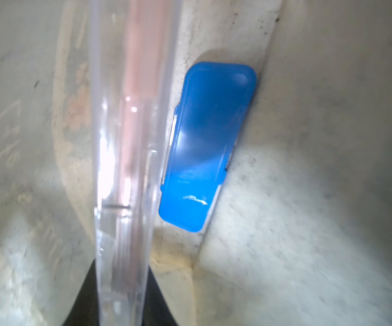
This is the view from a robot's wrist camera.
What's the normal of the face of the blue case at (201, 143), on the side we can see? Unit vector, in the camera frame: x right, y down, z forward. (0.01, 0.38, -0.92)
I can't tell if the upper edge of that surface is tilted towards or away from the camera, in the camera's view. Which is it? Towards the camera.
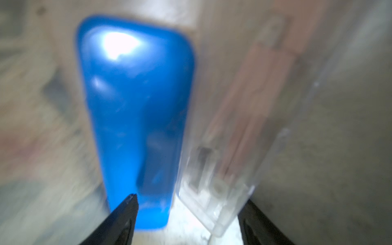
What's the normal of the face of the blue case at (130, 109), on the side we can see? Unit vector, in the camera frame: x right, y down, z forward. (0.06, 0.46, -0.88)
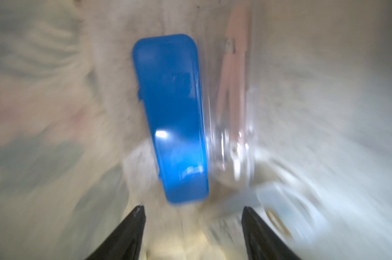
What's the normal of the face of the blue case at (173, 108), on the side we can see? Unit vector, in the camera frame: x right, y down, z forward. (0.06, 0.35, -0.94)
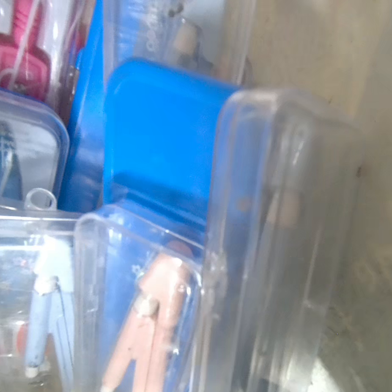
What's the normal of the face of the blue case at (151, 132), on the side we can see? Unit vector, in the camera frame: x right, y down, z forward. (-0.38, 0.05, -0.92)
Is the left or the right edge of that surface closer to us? The right edge.
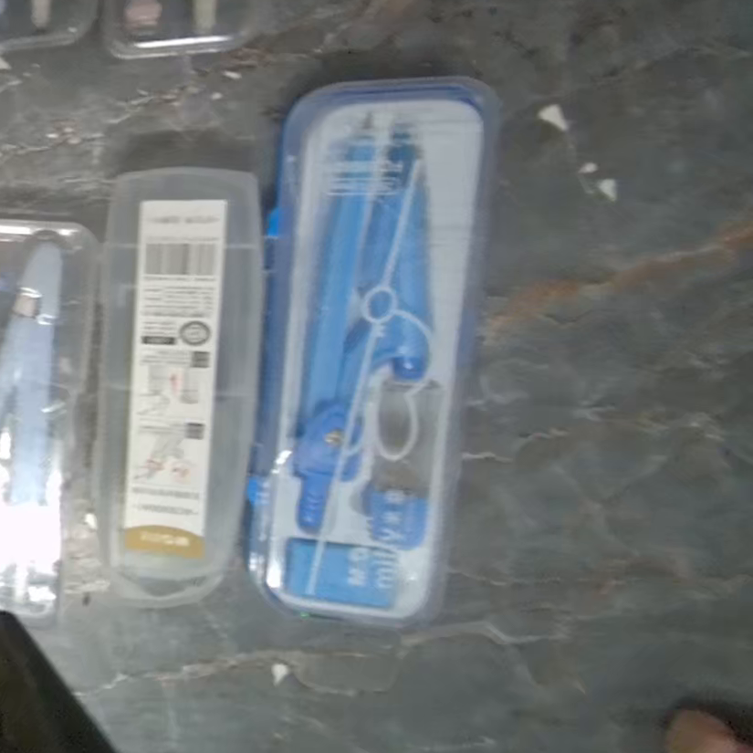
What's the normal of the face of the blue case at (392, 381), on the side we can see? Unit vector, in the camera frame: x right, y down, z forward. (0.43, 0.20, -0.88)
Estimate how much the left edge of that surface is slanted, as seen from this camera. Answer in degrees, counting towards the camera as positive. 27
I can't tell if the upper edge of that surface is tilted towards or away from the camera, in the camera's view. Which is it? Towards the camera.
